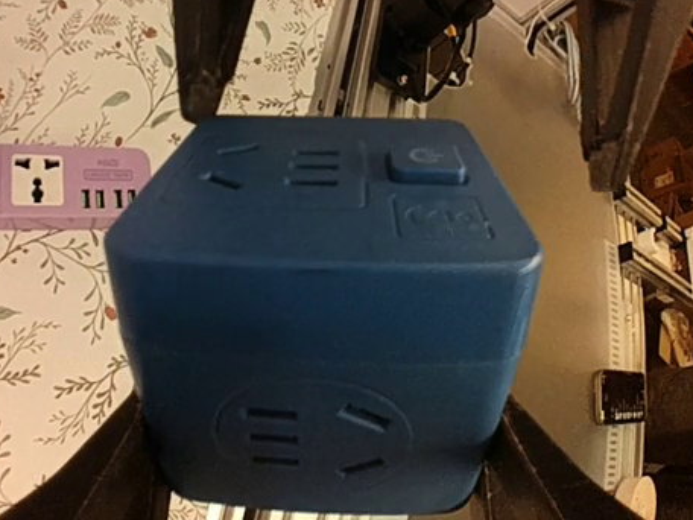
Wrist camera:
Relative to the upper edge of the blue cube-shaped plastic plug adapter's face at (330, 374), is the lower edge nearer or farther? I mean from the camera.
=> farther
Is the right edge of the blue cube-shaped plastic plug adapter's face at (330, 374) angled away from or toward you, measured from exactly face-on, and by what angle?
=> toward by 3°
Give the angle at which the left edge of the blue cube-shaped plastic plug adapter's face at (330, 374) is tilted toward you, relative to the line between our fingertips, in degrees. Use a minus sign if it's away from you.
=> -3
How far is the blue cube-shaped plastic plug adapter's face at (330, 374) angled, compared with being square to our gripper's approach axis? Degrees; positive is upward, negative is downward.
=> 5
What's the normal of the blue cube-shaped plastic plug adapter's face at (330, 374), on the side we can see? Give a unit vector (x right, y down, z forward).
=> [-0.01, 0.53, -0.85]
